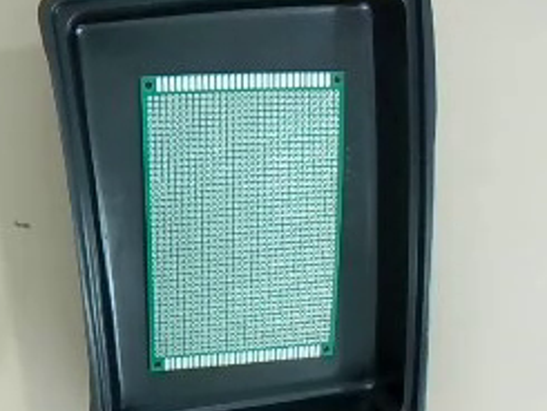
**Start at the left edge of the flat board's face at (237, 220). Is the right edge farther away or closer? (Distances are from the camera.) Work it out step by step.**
Normal (right, down, forward): x=0.28, y=0.25, z=-0.93
Result: Farther away.

